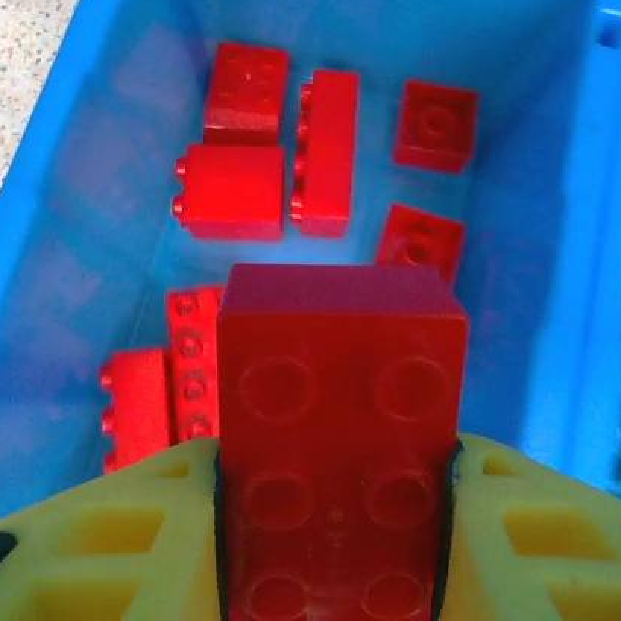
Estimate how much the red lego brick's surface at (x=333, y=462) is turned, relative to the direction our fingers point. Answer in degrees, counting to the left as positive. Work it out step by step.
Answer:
Normal (right, down, forward): (0.04, 0.30, -0.95)
Fingers: (0.04, -0.53, 0.84)
Result: -5
